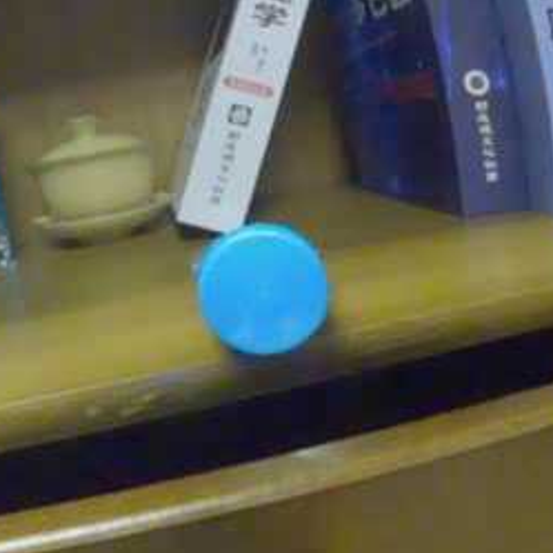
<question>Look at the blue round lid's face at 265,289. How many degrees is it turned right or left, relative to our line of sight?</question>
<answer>Right by 4 deg</answer>
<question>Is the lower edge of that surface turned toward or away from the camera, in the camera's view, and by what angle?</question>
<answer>Away by 3 deg</answer>
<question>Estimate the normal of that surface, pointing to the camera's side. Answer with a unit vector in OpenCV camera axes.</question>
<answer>(0.09, 0.03, -1.00)</answer>
